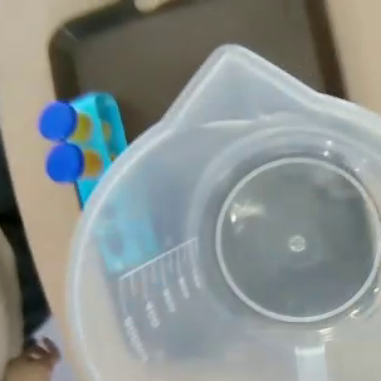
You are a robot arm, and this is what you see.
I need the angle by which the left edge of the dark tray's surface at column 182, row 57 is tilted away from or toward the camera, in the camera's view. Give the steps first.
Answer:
Normal (right, down, forward): [-0.20, 0.09, -0.98]
Result: Away by 13°.
